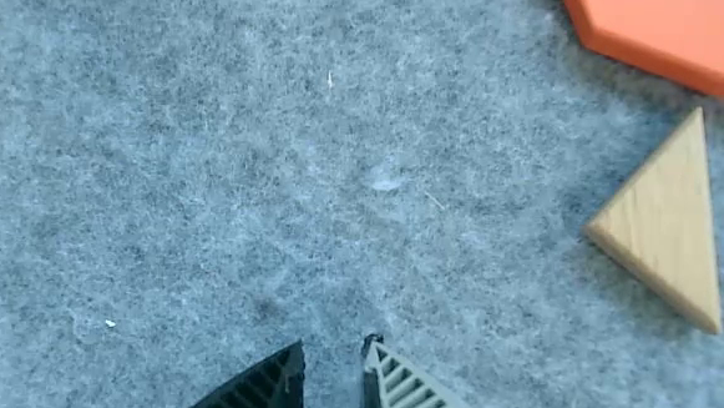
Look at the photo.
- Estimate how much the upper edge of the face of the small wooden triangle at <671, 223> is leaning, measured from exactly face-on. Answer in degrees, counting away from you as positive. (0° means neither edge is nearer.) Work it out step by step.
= Normal (right, down, forward): (-0.06, -0.19, -0.98)
Result: 9
